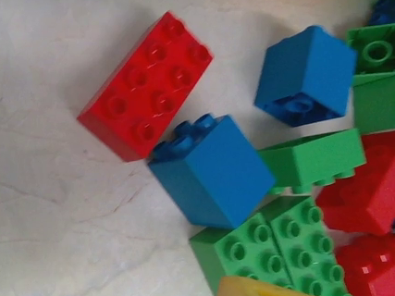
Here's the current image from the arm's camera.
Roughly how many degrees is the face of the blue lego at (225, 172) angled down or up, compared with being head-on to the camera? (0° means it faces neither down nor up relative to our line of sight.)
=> 5° up
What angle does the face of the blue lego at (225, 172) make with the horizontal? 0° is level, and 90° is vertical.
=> 2°
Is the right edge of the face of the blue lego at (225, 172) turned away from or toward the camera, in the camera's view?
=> away
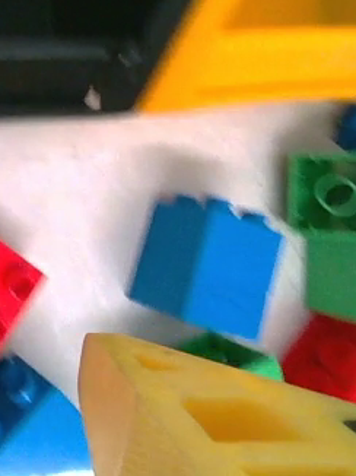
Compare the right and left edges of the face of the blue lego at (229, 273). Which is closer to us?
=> left
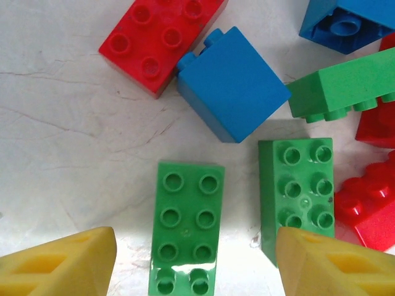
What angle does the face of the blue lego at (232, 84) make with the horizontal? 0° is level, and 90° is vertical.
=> 2°
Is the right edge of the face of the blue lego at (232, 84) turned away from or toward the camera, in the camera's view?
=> away
